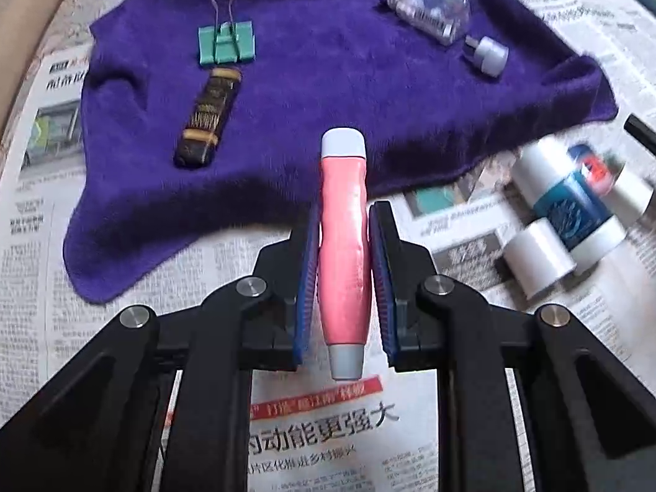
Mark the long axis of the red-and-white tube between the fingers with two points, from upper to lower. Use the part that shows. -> [342, 128] and [346, 380]
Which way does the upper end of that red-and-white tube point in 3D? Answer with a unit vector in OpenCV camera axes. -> x=0.01, y=-0.96, z=0.29
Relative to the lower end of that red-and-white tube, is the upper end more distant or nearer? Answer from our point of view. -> More distant.
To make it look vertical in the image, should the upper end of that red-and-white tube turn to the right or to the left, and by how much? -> Turn it right by 1°.
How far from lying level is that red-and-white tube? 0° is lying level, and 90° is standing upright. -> 6°.
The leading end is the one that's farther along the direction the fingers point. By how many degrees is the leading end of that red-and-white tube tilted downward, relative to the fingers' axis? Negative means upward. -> -39
